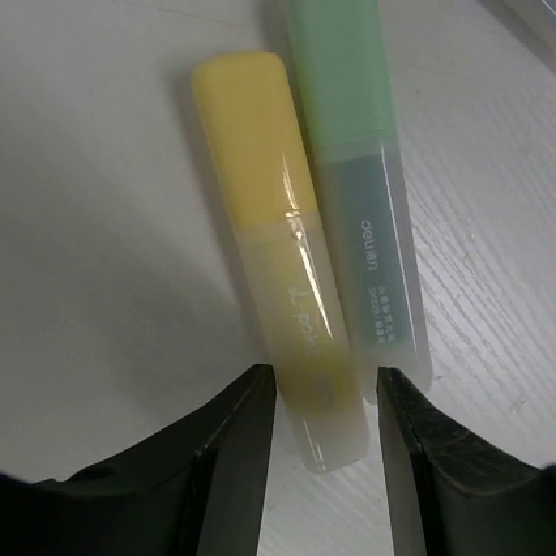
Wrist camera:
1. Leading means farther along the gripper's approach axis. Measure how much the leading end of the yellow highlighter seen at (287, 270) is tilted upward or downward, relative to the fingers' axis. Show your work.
Ends: upper (236, 53); lower (333, 469)
Axis, lower to upper (right, down, forward): (-0.22, -0.96, -0.19)
Fingers: (0.08, -0.72, 0.69)
Result: 56° upward
